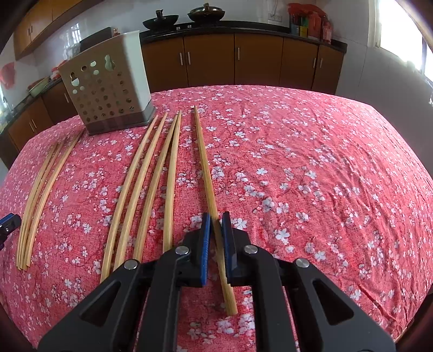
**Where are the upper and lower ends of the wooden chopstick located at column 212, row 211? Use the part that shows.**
column 195, row 105 and column 232, row 315

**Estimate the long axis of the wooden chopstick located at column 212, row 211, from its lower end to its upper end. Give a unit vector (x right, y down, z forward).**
[-0.16, -0.75, 0.64]

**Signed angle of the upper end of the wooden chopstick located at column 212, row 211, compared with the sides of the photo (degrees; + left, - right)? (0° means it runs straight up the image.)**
10

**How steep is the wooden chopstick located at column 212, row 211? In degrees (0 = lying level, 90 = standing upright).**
1 deg.

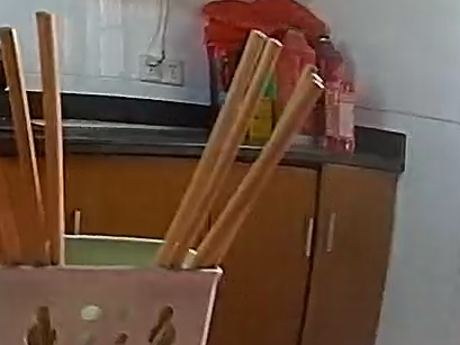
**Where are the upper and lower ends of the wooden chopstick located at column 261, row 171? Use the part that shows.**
column 317, row 73 and column 200, row 268

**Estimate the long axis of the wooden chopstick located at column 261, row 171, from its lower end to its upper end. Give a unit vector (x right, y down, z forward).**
[0.54, -0.83, -0.14]

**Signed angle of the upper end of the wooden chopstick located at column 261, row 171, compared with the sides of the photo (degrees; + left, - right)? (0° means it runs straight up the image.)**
-31

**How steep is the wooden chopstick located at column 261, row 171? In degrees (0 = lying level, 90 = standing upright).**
63 deg.

